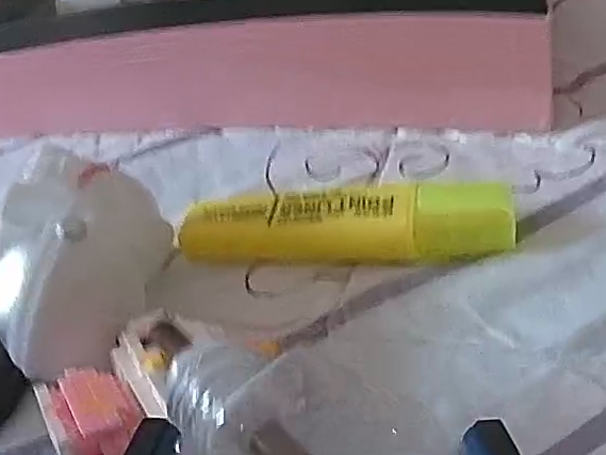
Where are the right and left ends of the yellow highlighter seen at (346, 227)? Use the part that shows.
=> (515, 219) and (177, 236)
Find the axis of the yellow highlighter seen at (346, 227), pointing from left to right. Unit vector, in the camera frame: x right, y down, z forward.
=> [0.96, -0.05, -0.28]
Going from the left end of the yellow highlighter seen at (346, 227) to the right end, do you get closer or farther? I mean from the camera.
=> Closer
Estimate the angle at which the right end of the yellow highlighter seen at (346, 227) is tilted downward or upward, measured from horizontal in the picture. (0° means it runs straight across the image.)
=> 3 degrees up
